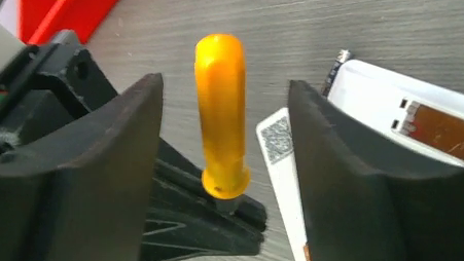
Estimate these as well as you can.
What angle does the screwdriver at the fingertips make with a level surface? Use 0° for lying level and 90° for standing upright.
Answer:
40 deg
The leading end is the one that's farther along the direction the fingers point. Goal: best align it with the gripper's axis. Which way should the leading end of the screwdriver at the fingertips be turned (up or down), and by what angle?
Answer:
Turn it down by 75 deg
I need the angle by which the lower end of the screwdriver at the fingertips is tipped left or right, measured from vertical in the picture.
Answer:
Right by 4 deg
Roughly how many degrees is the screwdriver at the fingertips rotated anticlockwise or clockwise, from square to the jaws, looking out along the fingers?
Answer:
Anticlockwise by 2 deg
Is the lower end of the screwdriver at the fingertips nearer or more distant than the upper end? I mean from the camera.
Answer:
More distant
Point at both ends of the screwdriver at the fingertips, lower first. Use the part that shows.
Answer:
(x=229, y=213) and (x=217, y=34)
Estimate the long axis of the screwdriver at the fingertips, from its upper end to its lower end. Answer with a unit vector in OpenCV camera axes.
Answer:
(0.03, 0.66, 0.75)
